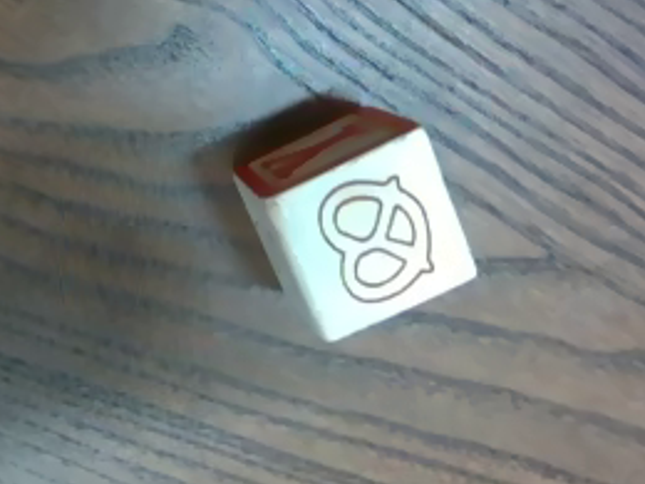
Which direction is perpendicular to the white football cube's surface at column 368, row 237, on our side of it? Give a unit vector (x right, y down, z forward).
[0.29, 0.25, -0.92]
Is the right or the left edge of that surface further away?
Right.
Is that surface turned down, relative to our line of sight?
Yes.
